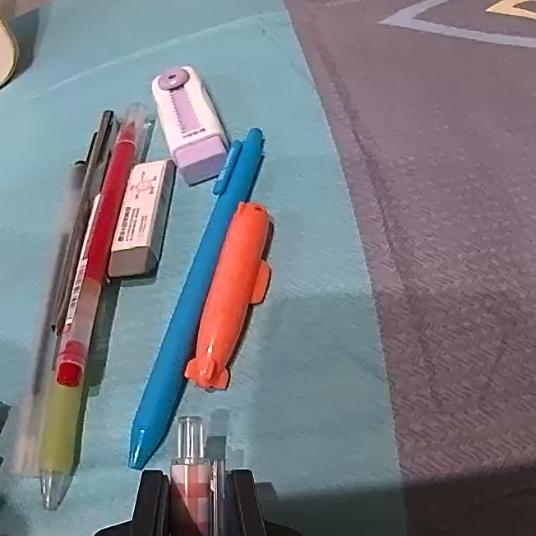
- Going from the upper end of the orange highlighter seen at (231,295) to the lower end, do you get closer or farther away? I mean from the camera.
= Closer
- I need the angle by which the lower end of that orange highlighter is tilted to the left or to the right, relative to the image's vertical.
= 16° to the left
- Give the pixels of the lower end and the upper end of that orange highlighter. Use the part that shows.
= (204,387) and (256,203)
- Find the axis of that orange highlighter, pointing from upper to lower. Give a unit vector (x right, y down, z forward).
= [-0.22, 0.85, -0.49]
